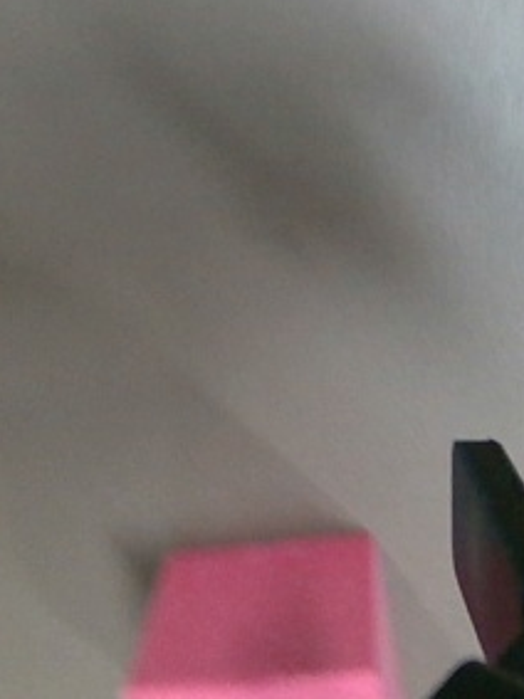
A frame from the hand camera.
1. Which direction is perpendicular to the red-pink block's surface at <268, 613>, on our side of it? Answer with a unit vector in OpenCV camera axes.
(-0.18, -0.93, -0.32)
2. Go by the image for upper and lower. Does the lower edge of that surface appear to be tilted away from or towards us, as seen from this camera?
towards
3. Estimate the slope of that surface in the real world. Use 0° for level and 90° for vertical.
89 degrees
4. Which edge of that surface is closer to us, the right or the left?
right
